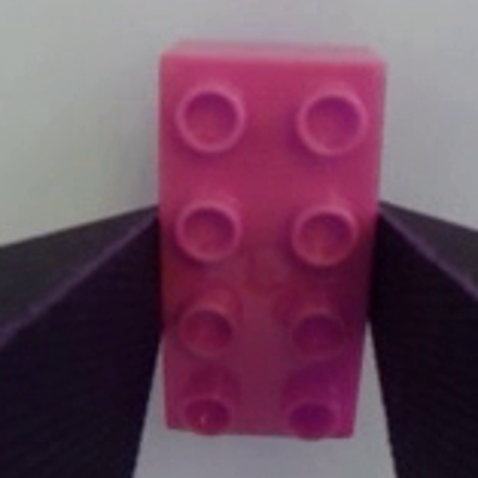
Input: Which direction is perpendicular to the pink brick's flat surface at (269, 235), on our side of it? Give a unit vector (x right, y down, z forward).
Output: x=-0.05, y=0.35, z=-0.93
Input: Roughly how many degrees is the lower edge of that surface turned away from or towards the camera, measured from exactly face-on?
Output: 20° away
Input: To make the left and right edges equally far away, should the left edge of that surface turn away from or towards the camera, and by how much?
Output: 0°
